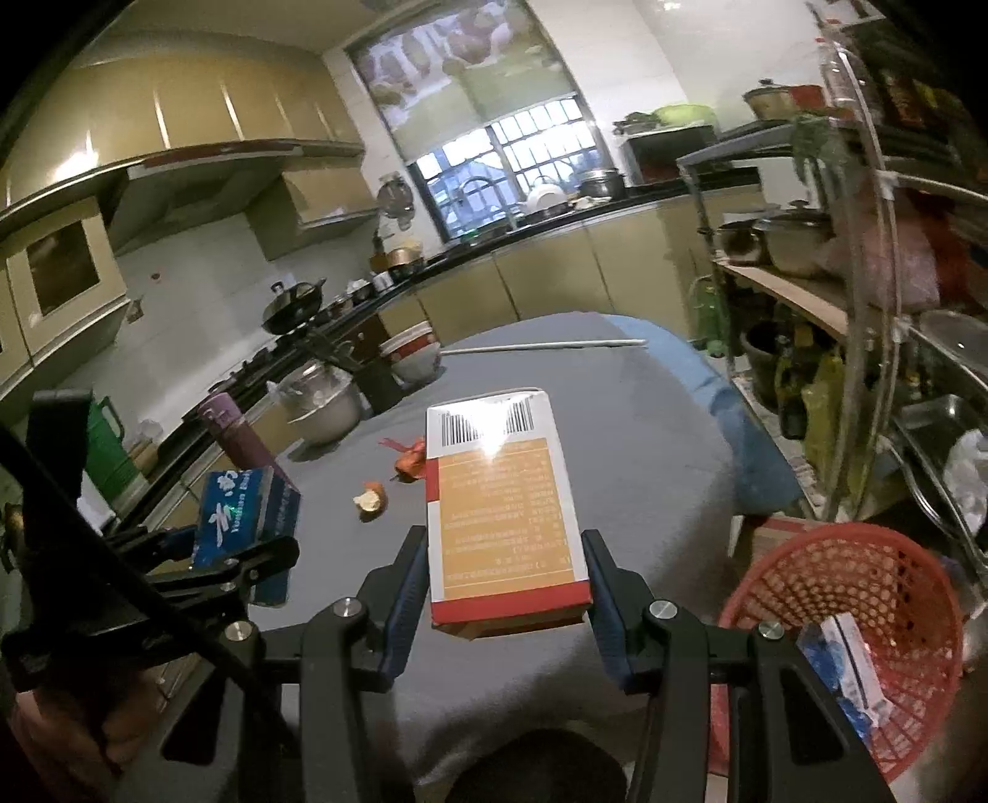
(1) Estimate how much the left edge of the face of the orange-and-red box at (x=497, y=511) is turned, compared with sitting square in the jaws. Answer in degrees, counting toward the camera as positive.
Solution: -6
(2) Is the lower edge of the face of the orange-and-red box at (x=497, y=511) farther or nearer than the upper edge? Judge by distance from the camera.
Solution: nearer
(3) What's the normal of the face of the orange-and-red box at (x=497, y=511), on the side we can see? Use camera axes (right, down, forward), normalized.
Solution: x=-0.12, y=-0.63, z=-0.77
